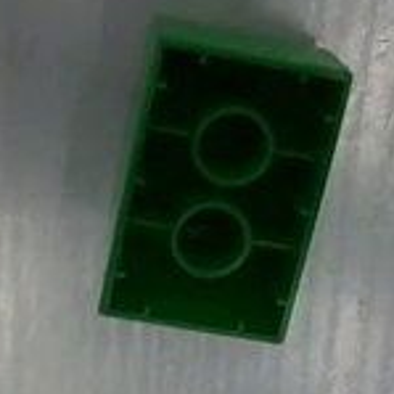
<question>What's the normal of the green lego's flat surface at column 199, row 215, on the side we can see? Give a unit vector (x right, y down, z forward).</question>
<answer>x=0.07, y=0.31, z=-0.95</answer>
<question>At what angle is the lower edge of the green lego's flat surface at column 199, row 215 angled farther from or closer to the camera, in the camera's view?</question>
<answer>19° farther from the camera.</answer>
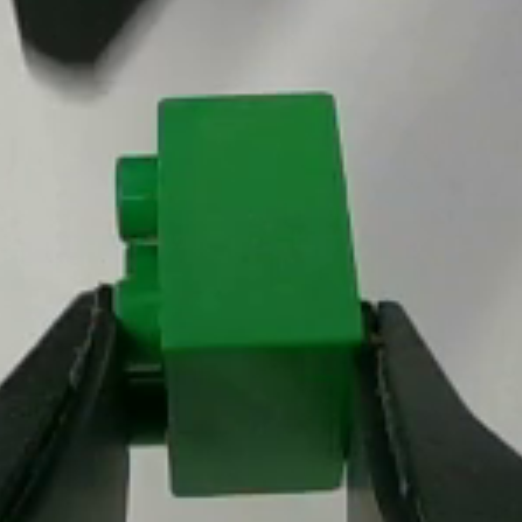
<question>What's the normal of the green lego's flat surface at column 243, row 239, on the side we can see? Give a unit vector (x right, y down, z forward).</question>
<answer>x=0.00, y=-0.55, z=-0.83</answer>
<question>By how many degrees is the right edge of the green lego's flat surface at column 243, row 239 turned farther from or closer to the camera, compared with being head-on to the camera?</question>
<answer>1° closer to the camera.</answer>
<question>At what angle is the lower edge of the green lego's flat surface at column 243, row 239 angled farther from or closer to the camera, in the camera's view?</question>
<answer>34° closer to the camera.</answer>
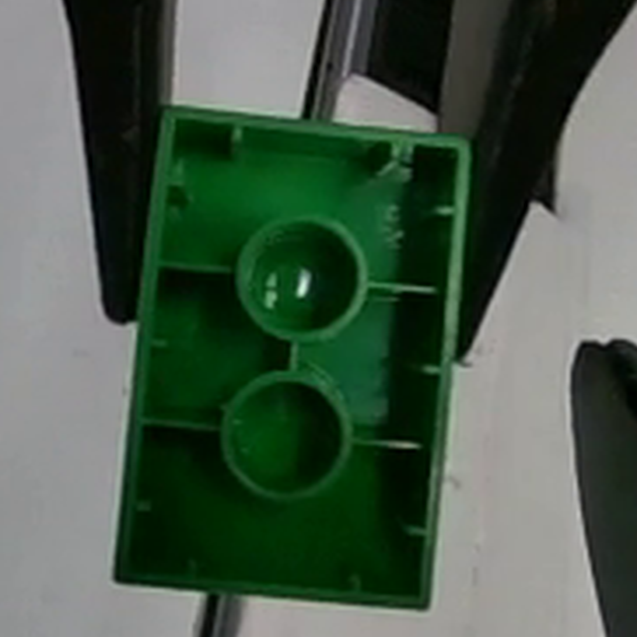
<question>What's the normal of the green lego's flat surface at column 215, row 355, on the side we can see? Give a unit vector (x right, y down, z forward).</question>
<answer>x=0.15, y=-0.05, z=-0.99</answer>
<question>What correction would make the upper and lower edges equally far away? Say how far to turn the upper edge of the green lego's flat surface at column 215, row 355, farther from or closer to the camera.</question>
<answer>Turn it 1° closer to the camera.</answer>
